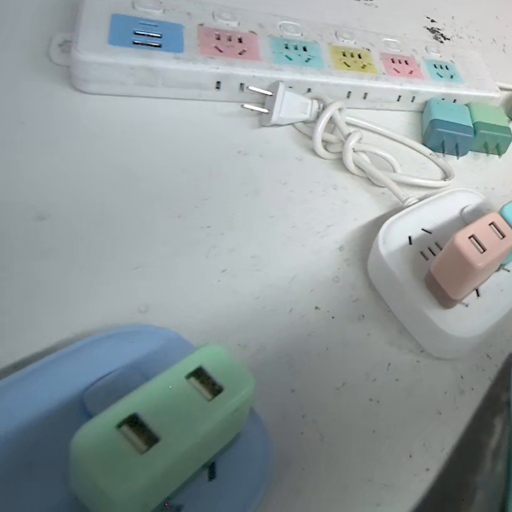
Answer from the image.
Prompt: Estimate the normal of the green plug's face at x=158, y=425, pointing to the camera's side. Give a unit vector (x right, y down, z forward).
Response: x=0.11, y=-0.51, z=-0.85

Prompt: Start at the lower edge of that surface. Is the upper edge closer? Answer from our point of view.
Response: Nope.

